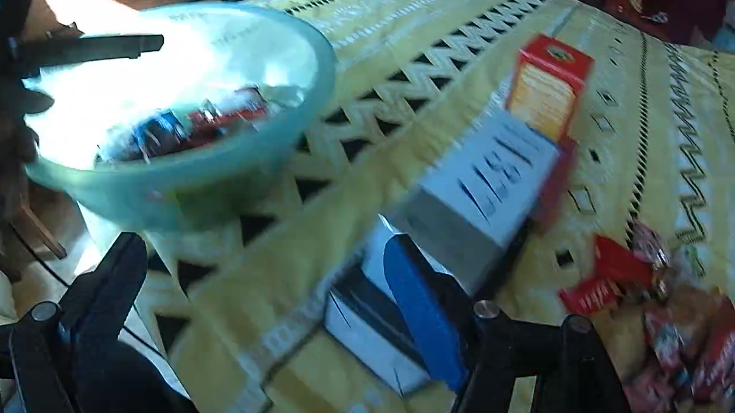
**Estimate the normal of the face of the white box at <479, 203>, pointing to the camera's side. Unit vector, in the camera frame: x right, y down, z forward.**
(0.14, -0.62, -0.77)

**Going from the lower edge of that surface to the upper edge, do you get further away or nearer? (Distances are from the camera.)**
further away

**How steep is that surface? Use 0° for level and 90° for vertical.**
4 deg

